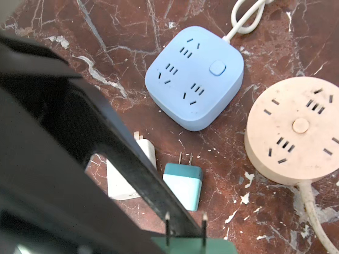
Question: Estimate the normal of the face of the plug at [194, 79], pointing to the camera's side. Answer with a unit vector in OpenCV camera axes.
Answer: [-0.27, -0.42, -0.87]

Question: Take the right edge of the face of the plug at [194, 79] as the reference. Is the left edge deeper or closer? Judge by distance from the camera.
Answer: deeper

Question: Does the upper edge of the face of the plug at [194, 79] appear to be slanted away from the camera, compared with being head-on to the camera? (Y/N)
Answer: Y

